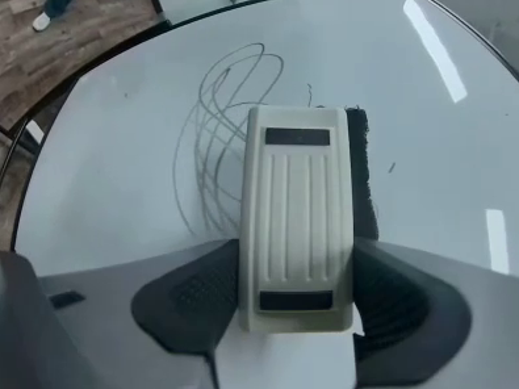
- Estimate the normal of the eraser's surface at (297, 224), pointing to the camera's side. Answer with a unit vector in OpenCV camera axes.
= x=-0.13, y=-0.06, z=-0.99
